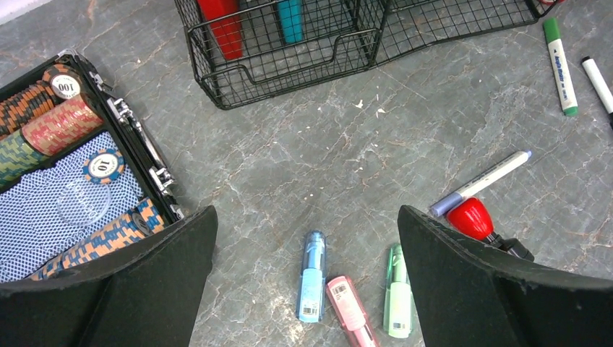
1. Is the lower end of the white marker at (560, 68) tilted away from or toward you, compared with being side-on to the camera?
Toward
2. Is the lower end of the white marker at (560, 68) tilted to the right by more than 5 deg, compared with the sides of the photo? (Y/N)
Y
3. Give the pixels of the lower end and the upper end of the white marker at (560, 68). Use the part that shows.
(572, 116) and (548, 19)
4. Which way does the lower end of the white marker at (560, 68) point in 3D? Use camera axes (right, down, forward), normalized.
(0.00, 0.96, -0.27)
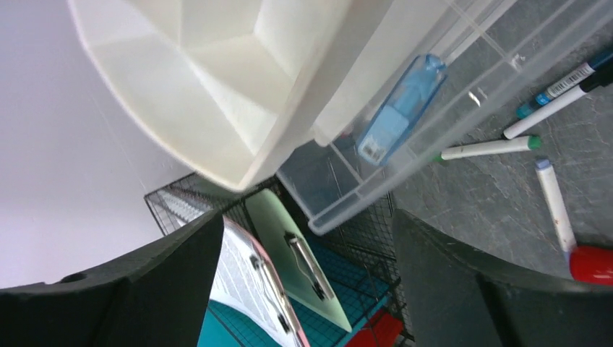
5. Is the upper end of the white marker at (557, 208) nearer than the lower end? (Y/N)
Y
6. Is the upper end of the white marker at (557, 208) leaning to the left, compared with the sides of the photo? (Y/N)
Y
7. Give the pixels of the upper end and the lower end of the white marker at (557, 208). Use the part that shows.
(541, 159) and (573, 261)
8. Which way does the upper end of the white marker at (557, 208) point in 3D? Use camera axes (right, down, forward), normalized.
(-0.41, -0.90, -0.15)
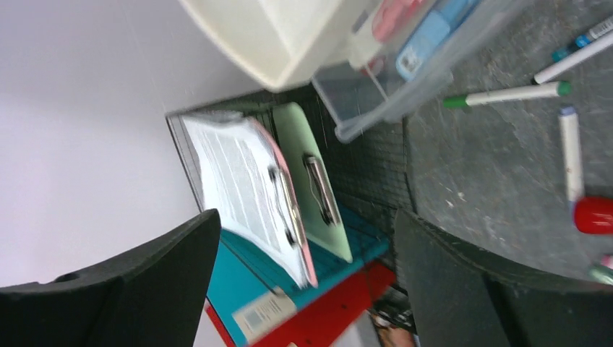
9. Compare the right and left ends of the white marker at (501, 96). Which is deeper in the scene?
Left
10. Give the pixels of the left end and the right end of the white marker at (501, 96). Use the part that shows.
(443, 103) and (570, 87)
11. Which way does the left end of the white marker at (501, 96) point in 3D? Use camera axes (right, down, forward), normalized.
(-0.55, -0.07, 0.83)
